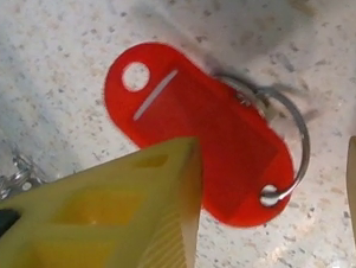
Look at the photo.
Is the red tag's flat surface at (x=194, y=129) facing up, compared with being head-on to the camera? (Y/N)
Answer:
N
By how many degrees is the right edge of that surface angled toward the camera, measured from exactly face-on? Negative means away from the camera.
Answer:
14
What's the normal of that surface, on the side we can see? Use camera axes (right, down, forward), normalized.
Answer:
x=-0.27, y=0.18, z=-0.95
